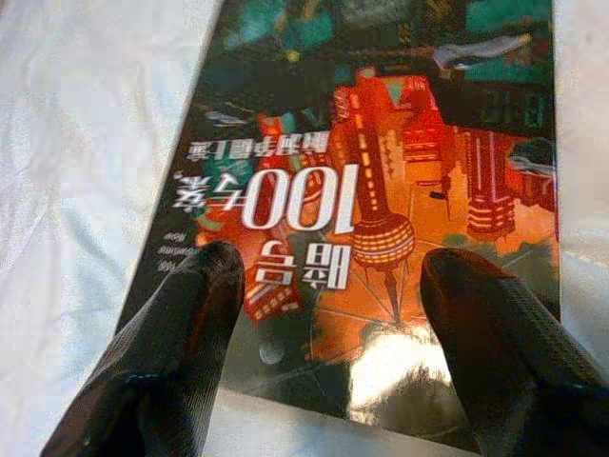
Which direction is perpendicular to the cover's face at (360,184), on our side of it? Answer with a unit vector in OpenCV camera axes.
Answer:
(-0.40, -0.35, -0.85)
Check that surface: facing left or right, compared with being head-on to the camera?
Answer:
Left.
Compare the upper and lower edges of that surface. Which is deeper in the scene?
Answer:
Upper.
